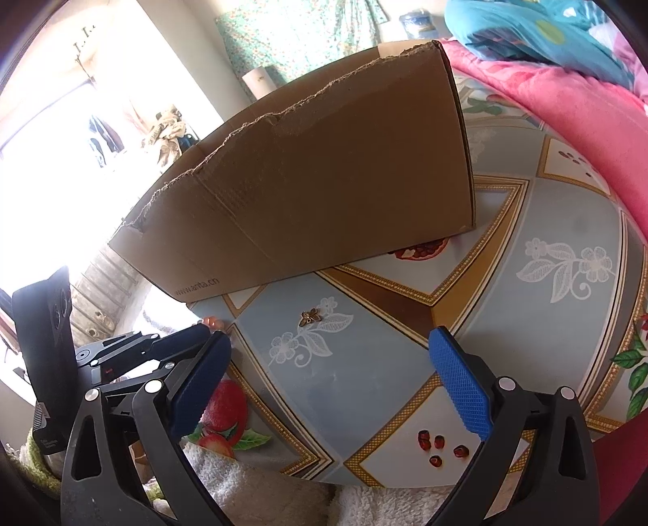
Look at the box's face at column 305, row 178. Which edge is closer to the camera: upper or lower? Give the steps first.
Normal (right, down, forward): [-0.07, 0.78, -0.63]
Result: Upper.
